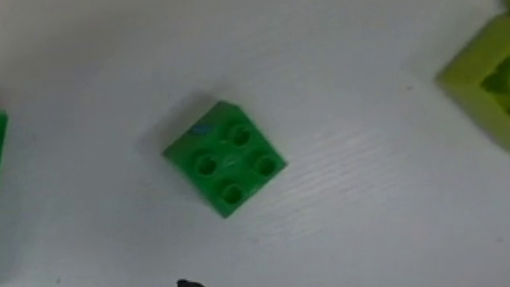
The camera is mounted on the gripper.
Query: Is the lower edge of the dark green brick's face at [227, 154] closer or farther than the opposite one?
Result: farther
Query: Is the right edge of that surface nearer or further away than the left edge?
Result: further away
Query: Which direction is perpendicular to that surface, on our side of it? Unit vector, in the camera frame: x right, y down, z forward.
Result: (0.39, 0.14, -0.91)
